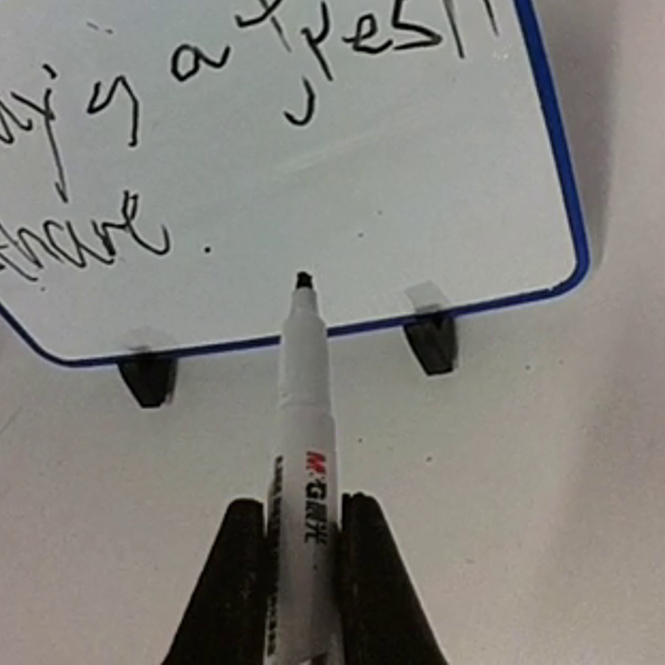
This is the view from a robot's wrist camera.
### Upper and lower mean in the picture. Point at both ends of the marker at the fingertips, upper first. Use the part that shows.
307,274 and 302,664

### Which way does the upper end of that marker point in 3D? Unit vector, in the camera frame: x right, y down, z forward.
x=-0.02, y=-0.64, z=0.76

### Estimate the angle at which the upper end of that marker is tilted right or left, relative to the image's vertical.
Right by 1°.

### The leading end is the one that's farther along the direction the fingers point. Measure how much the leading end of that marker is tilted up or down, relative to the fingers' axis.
0°.

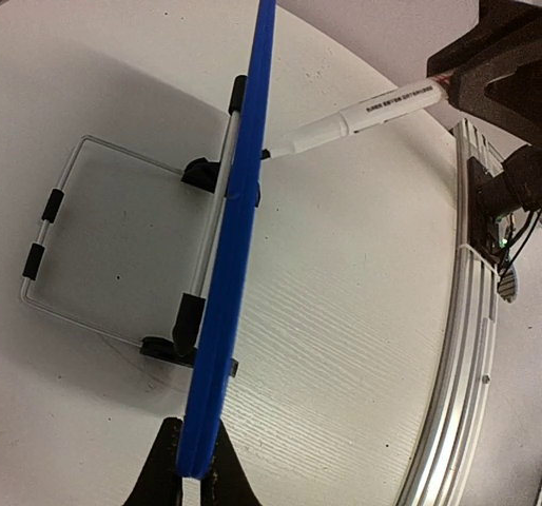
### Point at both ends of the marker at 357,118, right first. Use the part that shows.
455,84 and 262,156

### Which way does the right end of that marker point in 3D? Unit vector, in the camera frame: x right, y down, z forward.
x=0.93, y=-0.36, z=-0.03

